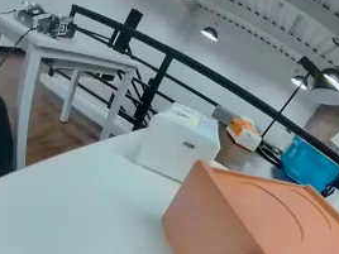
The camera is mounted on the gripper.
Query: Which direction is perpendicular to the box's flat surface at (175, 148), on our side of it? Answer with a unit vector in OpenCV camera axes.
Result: x=-0.21, y=0.23, z=-0.95
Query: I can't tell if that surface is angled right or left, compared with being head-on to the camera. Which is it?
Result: Left
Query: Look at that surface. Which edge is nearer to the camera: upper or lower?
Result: The upper edge
